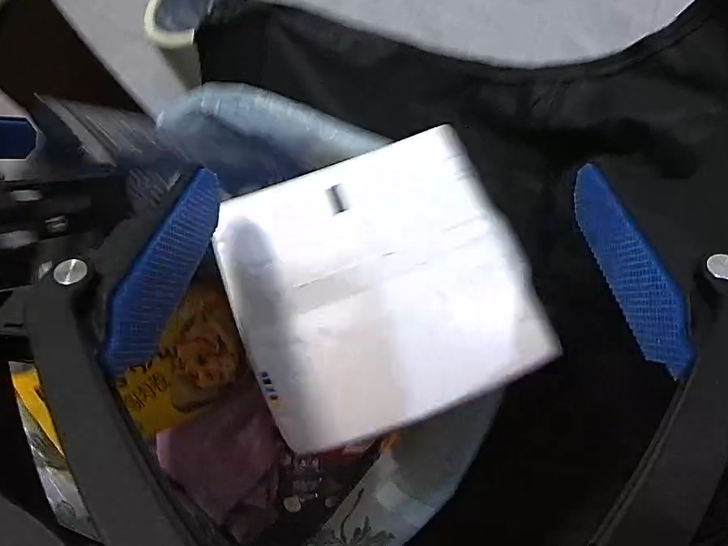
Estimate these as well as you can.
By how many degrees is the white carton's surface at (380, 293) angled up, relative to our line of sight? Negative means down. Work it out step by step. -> Normal (right, down, forward): x=-0.12, y=-0.13, z=-0.98
Result: 5
